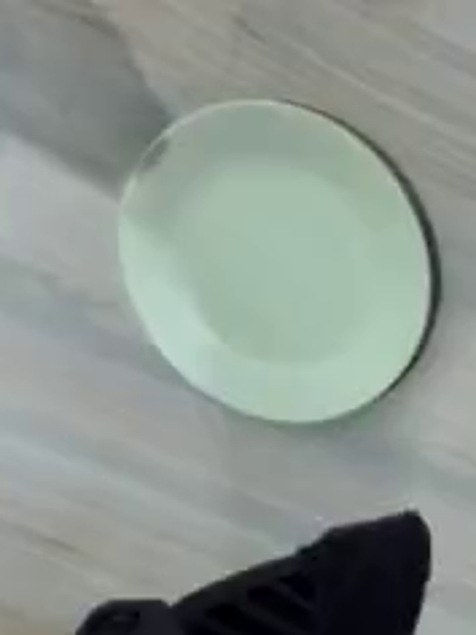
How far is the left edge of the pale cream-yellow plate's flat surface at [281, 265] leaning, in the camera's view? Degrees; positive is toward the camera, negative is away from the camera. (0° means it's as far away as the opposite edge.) -26
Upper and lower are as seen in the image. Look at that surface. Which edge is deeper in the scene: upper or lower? the lower edge
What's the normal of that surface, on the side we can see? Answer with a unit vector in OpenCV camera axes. x=-0.47, y=0.18, z=-0.86
